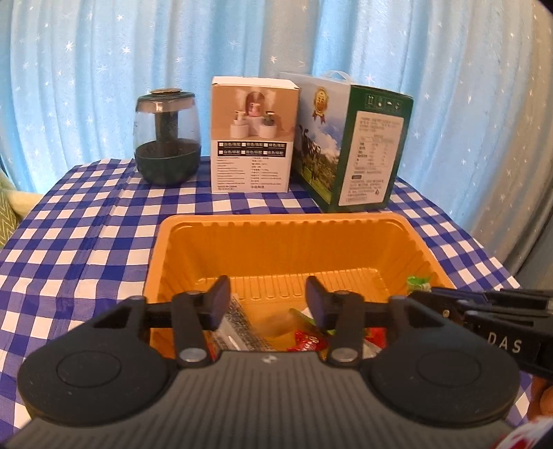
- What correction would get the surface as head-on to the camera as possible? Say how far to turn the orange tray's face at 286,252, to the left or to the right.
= turn it 14° left
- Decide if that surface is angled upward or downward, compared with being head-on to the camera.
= down
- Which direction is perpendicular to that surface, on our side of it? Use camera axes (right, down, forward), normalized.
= [0.18, 0.42, -0.89]
